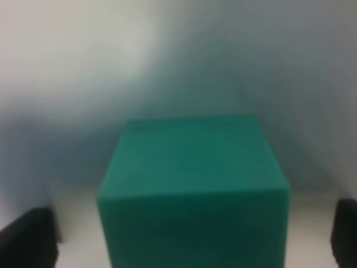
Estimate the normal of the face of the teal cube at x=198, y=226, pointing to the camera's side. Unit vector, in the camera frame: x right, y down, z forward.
[-0.01, 0.36, -0.93]

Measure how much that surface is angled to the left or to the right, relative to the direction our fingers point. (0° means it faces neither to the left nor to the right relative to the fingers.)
Left by 1°

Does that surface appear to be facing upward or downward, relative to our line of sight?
Down

